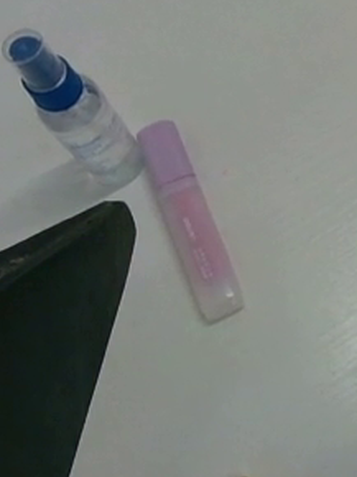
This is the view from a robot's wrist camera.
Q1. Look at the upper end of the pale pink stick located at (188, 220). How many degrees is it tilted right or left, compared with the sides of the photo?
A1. Left by 23 degrees

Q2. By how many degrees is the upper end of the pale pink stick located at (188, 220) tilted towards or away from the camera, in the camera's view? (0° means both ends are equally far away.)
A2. Away by 18 degrees

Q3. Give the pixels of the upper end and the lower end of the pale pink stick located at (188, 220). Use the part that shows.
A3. (148, 124) and (228, 316)

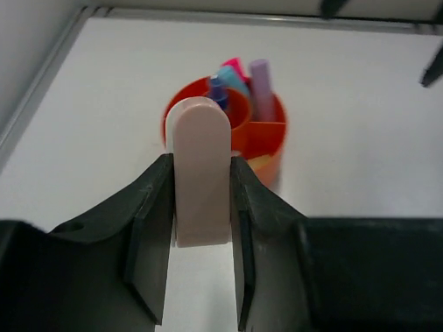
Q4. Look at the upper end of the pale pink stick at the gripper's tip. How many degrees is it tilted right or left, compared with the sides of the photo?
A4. Left by 2 degrees

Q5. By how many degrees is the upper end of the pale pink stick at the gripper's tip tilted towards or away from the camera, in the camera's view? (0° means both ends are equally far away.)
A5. Towards by 19 degrees

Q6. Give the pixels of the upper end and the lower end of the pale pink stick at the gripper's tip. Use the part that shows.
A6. (199, 96) and (205, 245)

